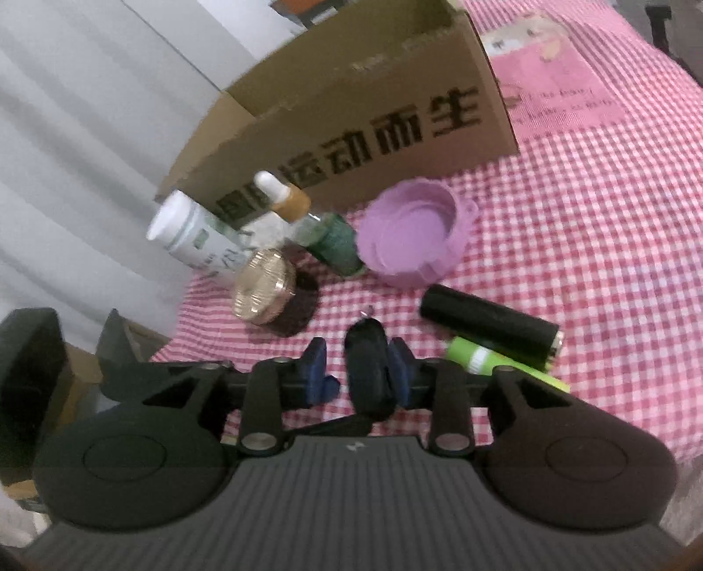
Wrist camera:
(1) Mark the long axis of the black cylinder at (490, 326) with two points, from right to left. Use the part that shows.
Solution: (558, 354) and (423, 297)
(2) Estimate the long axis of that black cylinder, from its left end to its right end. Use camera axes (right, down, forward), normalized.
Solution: (0.66, 0.32, -0.68)
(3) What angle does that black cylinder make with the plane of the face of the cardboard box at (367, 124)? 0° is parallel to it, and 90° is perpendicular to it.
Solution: 32°
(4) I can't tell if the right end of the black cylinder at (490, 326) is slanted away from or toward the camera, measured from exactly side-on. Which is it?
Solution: Toward the camera
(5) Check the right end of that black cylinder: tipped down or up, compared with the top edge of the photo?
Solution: Down
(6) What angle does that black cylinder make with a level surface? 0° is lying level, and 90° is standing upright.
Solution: 0°
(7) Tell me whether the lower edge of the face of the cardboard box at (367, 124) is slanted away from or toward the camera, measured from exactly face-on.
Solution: Away from the camera
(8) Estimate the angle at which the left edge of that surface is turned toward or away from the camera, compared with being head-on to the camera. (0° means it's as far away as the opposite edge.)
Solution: 3° away from the camera
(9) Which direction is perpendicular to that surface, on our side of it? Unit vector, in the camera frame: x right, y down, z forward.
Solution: (-0.07, 0.90, -0.42)
